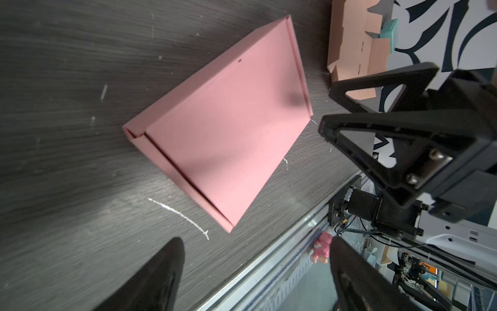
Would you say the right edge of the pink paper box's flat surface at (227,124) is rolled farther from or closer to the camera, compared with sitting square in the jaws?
Farther from the camera
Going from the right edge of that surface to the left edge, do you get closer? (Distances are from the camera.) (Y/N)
Y
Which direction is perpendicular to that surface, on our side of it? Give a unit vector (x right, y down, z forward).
(0.67, 0.20, -0.72)
